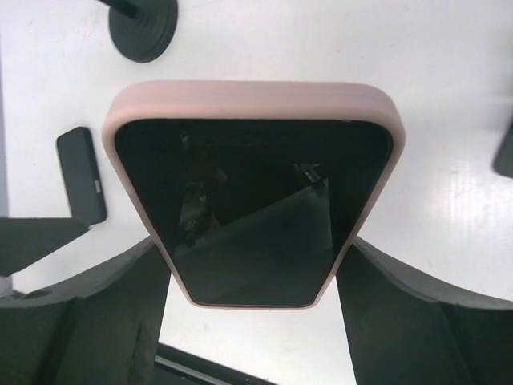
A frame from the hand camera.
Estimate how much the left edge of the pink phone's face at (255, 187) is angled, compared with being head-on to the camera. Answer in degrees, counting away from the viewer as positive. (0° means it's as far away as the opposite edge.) 1
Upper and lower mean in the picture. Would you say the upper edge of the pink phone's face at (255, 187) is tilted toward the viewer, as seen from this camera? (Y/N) Y
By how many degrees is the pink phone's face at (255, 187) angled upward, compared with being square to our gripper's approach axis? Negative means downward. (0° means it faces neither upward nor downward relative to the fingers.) -1
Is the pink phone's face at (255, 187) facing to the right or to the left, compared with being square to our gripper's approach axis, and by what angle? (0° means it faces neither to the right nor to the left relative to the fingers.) 1° left.
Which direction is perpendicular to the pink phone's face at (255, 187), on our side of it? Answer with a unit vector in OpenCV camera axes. [-0.01, 0.78, -0.63]
